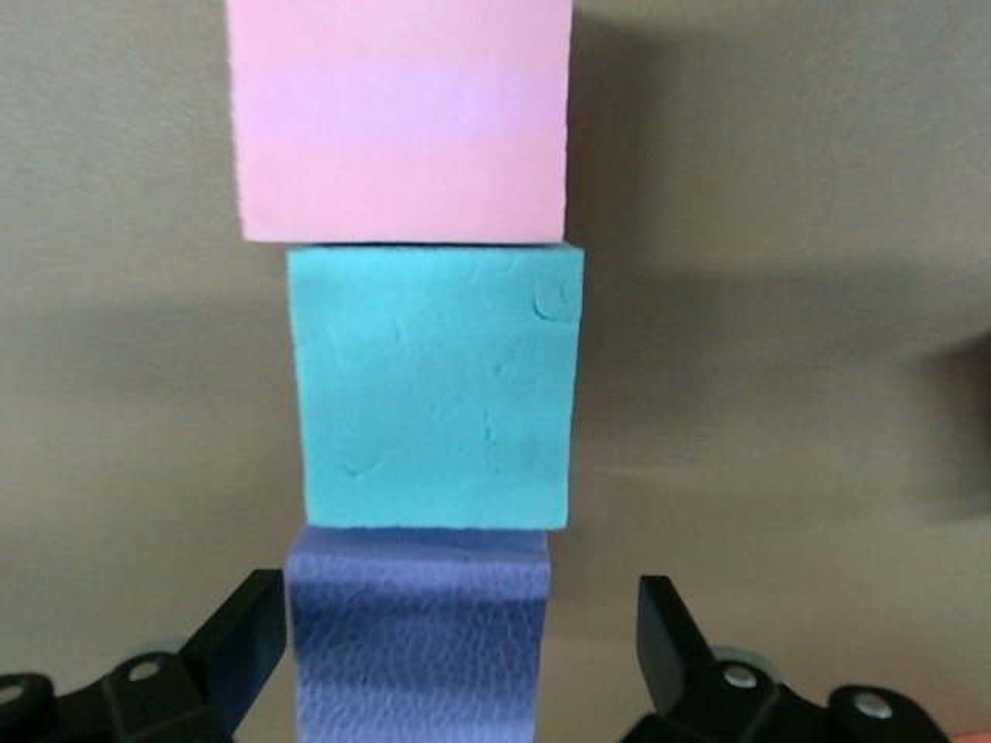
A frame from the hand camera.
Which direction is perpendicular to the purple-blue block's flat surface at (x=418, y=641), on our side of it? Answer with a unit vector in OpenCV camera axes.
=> [-0.02, 0.27, -0.96]
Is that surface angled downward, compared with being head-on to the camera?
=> Yes
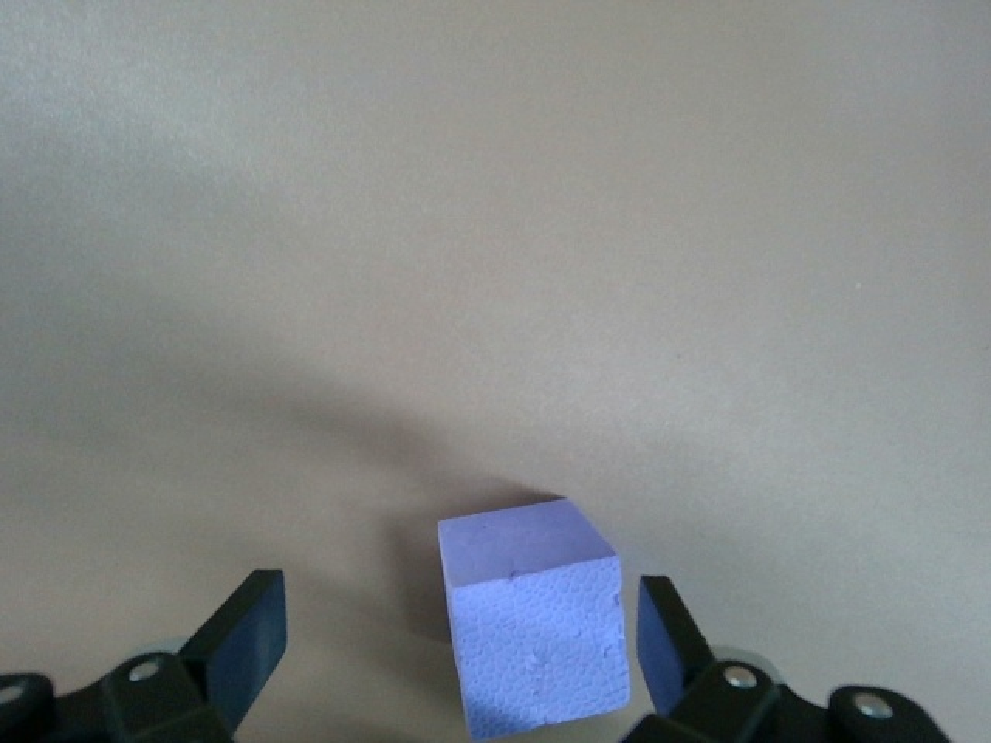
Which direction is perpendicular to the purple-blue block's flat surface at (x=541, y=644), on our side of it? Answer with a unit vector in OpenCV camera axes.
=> [0.18, 0.10, -0.98]
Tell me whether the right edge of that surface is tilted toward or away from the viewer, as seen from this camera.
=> Away
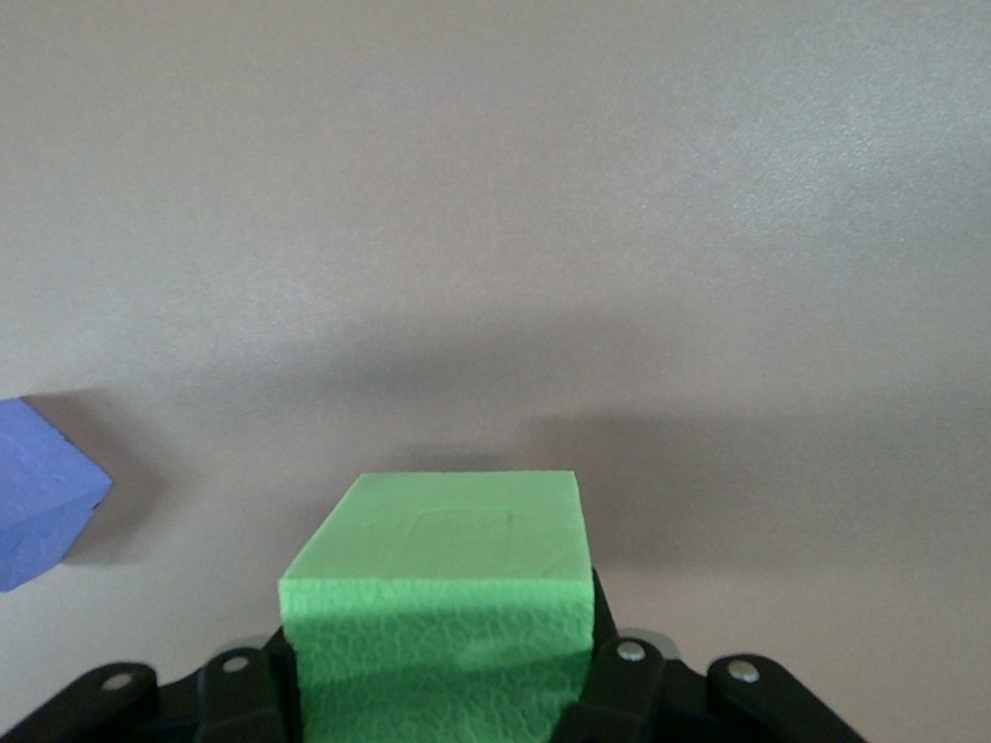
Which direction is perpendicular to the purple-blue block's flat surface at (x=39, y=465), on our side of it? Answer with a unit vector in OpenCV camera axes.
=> [0.62, -0.74, -0.28]
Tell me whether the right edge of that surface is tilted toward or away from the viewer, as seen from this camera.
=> Away
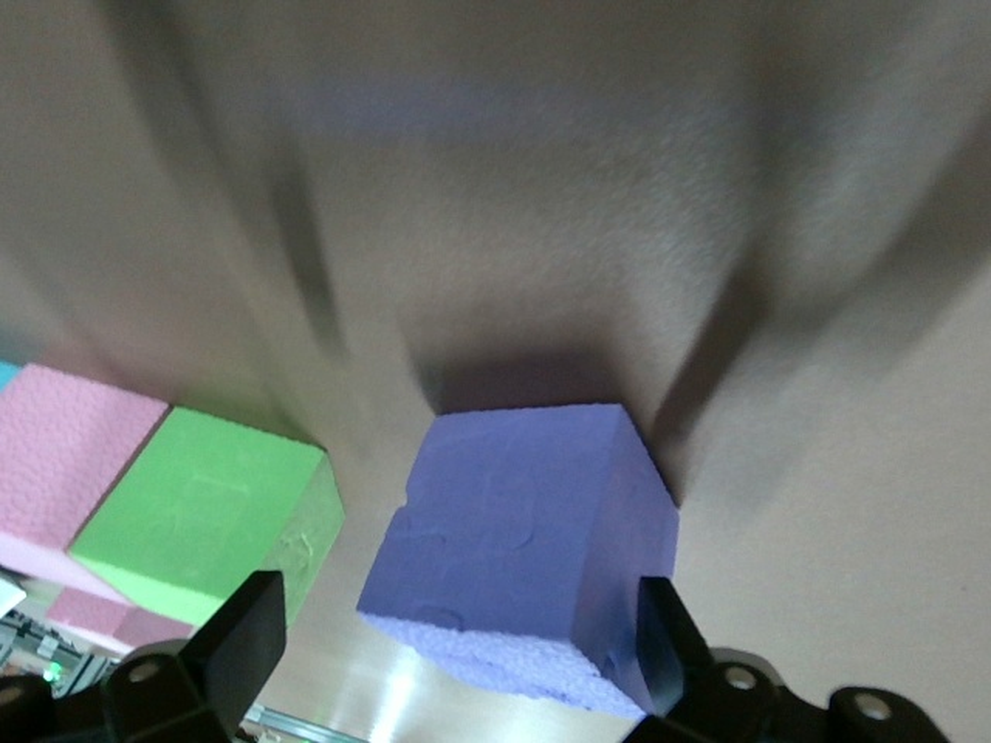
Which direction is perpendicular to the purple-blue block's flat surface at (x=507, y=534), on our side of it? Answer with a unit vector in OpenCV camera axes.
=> [-0.46, -0.64, -0.61]
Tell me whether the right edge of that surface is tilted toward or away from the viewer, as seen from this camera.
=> Toward
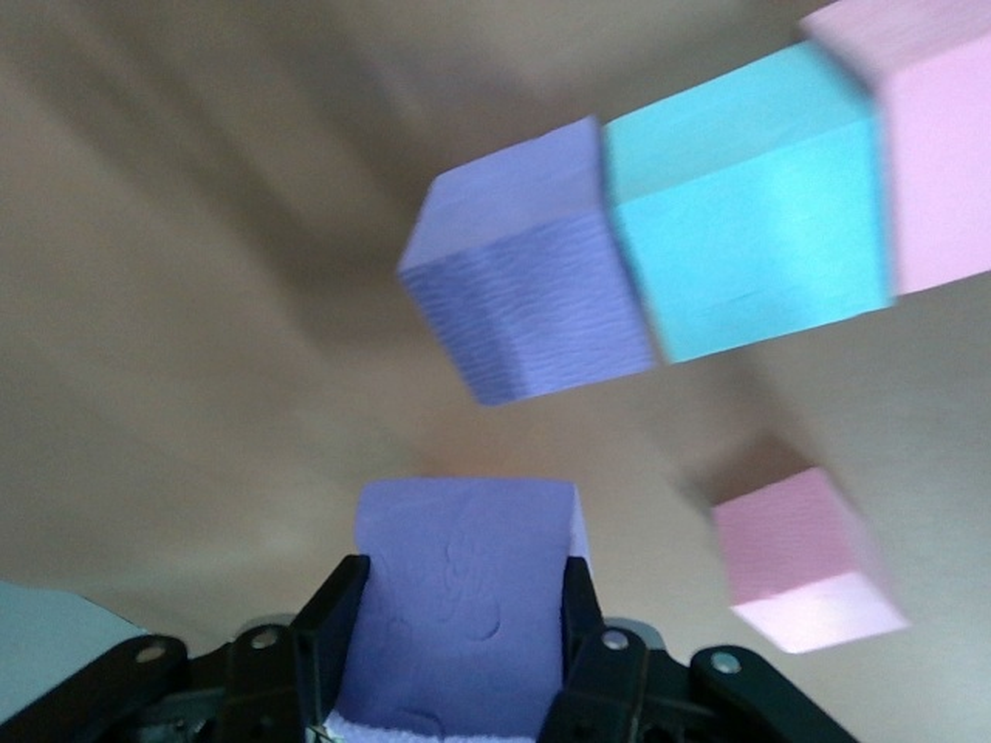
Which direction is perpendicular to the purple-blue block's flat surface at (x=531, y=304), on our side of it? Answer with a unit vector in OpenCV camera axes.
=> [-0.10, 0.66, -0.74]
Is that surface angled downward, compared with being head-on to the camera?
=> Yes
